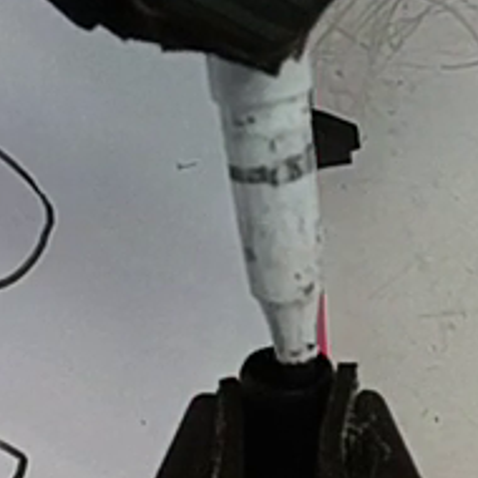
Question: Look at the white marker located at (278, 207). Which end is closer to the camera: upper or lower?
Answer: the upper end

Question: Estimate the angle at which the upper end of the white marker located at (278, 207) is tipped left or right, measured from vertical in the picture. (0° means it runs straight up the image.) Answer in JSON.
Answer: {"direction": "left", "degrees": 8}

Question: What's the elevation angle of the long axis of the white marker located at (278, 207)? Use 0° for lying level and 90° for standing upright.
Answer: 58°

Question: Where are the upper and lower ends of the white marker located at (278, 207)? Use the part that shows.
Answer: (257, 52) and (299, 362)

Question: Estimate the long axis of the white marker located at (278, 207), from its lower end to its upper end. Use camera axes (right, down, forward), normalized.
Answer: [-0.13, -0.84, -0.53]

